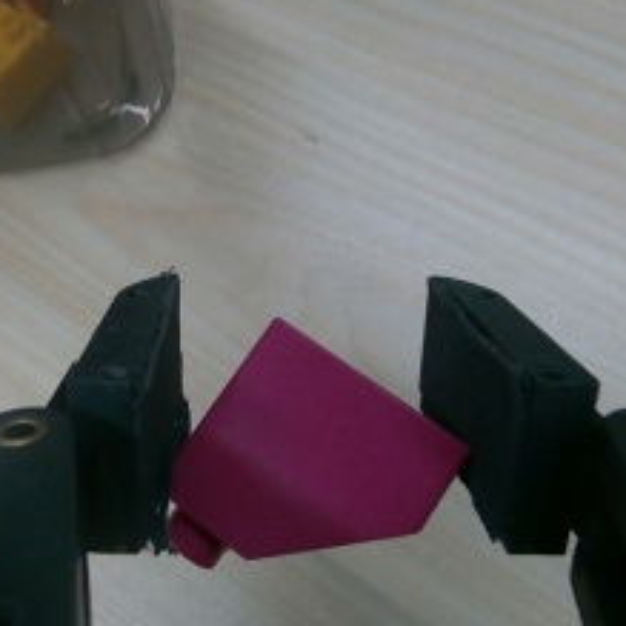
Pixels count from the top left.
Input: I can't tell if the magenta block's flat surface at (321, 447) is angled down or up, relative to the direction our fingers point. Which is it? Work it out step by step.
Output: Normal (right, down, forward): [0.05, -0.32, -0.95]
Fingers: [-0.10, -0.35, 0.93]
Result: Up
